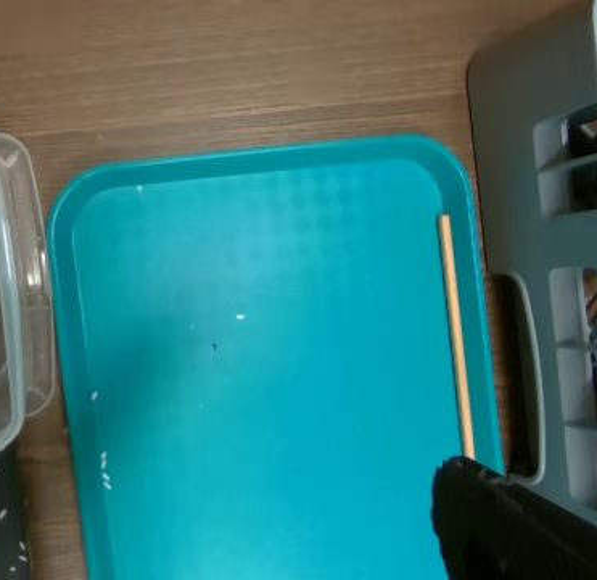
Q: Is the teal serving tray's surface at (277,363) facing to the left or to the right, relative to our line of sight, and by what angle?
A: 17° to the right.
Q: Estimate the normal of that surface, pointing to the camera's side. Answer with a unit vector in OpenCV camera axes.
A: (0.32, 0.00, -0.95)
